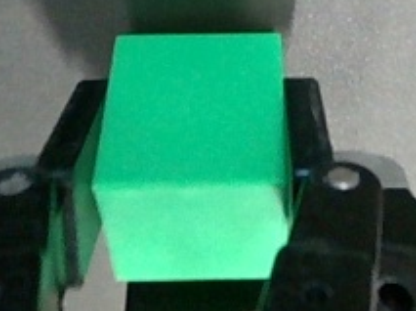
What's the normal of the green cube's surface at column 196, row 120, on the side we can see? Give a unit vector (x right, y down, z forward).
(-0.08, -0.58, -0.81)

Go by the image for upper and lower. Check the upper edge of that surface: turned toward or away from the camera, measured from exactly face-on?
away

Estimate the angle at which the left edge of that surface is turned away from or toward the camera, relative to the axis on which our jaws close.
2° away

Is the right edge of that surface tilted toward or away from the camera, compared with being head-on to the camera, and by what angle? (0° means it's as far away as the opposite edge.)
7° toward

